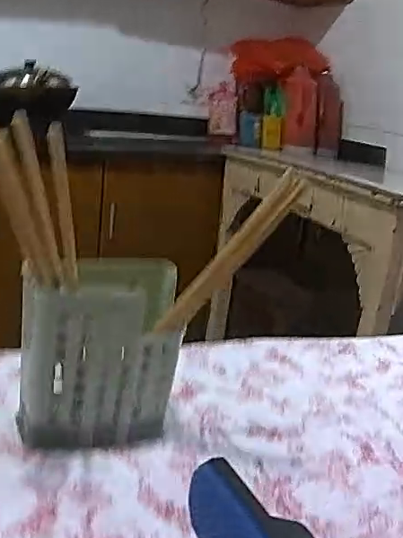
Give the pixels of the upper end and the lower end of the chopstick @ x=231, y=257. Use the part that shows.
x=301, y=176 and x=157, y=336
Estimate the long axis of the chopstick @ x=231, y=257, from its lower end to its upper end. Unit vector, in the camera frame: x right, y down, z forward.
(0.64, -0.69, -0.35)
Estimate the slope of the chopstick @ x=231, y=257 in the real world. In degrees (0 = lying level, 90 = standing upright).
58°
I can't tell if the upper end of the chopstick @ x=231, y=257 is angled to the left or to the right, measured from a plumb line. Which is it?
To the right
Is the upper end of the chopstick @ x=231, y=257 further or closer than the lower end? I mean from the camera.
Closer
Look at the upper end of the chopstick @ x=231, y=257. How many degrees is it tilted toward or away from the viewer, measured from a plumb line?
7° toward the viewer
